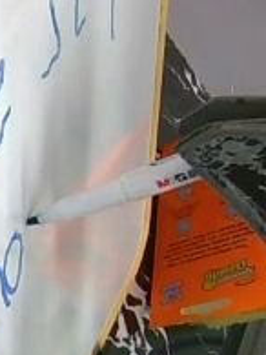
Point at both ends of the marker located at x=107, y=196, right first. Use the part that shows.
x=197, y=166 and x=28, y=223

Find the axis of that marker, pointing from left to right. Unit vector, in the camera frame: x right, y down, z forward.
x=0.87, y=-0.31, z=-0.40

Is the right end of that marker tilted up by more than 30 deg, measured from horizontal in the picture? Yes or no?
no

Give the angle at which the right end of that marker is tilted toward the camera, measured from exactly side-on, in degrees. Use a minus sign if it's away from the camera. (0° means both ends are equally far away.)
25

